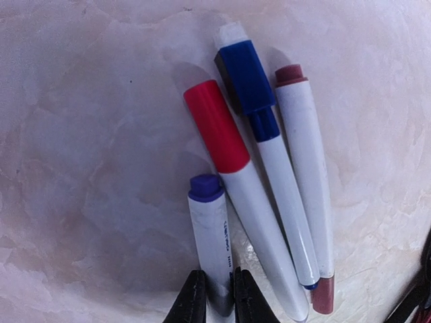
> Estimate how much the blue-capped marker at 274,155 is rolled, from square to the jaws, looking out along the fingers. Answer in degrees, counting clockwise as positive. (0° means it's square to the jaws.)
-21
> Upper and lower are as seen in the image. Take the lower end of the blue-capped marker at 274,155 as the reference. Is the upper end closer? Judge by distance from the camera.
yes
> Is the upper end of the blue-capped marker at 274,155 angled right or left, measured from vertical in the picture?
left
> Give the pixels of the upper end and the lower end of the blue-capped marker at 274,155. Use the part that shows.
223,26 and 312,288
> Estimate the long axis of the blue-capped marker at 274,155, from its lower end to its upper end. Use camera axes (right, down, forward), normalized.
[-0.38, -0.89, -0.26]
